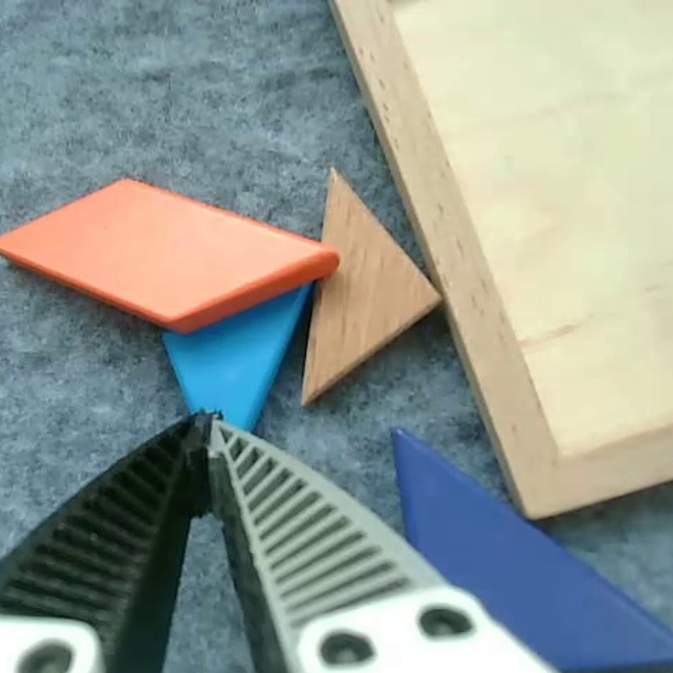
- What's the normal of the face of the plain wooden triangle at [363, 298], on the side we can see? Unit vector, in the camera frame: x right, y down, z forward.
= [-0.04, -0.08, -1.00]
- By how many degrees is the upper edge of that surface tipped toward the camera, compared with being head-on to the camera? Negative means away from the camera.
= -8
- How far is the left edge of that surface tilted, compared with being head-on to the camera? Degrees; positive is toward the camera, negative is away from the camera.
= 0
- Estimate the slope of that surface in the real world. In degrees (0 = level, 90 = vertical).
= 1 deg
